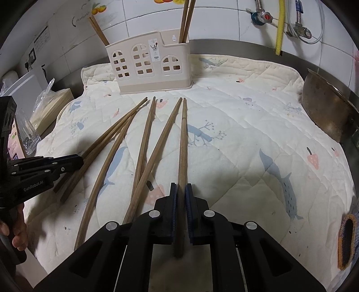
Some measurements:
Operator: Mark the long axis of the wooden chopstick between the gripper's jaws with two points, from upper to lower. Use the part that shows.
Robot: 185,98 and 178,257
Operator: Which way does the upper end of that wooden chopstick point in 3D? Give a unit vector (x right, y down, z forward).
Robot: [0.04, -0.73, 0.69]
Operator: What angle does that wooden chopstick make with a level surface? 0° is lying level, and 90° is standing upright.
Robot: 1 deg
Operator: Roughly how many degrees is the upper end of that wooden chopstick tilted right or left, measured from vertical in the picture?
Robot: 2 deg right
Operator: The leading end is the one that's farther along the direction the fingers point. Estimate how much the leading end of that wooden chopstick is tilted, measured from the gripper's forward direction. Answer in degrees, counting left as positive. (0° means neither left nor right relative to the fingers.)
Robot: -3
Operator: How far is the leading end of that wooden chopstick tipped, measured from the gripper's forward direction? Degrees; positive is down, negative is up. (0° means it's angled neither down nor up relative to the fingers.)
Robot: -35
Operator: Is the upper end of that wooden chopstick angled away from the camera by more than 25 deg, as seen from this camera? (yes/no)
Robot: yes
